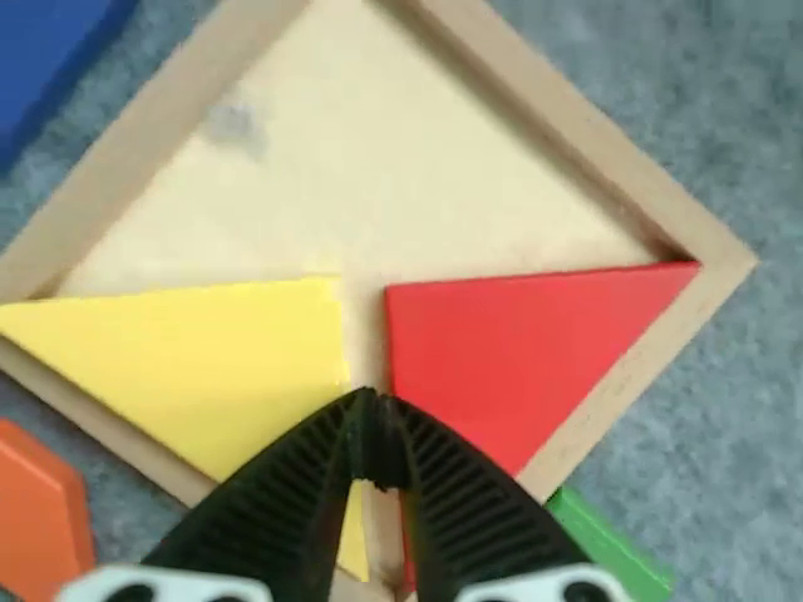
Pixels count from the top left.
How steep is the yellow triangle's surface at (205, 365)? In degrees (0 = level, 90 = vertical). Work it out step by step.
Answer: Normal (right, down, forward): x=0.09, y=0.13, z=-0.99
Up: x=0.07, y=0.10, z=-0.99
Result: 2°
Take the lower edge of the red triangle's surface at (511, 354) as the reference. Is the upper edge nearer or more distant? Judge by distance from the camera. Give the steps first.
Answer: Normal (right, down, forward): x=0.06, y=0.12, z=-0.99
Result: nearer
